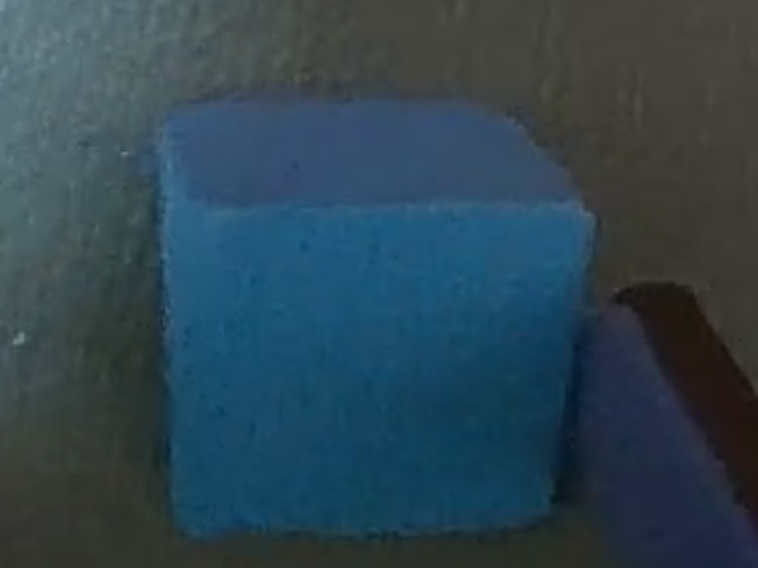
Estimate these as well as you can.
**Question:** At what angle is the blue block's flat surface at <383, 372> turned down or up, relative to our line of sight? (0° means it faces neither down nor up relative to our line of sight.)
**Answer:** down by 29°

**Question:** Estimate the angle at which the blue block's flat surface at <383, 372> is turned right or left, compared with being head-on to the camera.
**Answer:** right by 8°

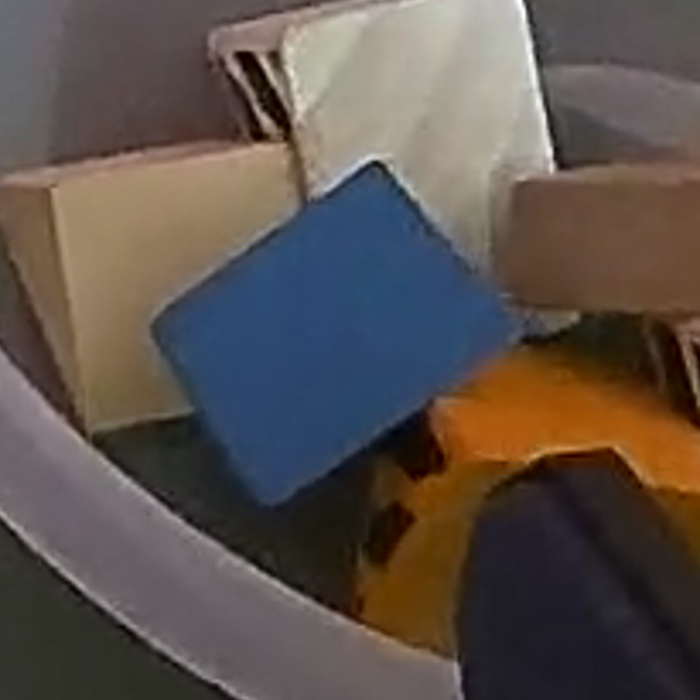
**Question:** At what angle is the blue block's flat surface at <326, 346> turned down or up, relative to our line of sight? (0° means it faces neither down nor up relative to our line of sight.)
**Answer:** up by 32°

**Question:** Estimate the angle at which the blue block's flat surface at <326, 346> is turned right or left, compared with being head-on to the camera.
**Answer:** left by 14°

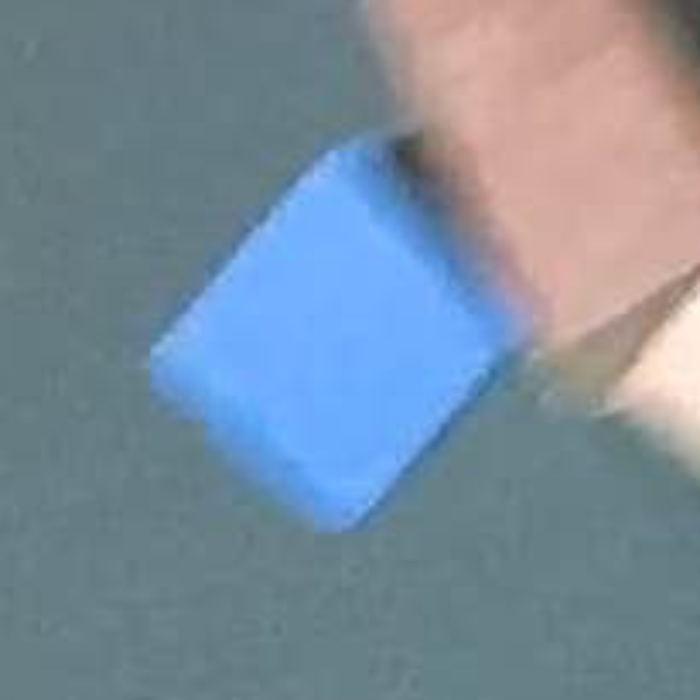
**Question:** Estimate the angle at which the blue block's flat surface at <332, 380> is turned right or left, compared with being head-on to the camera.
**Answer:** right by 2°

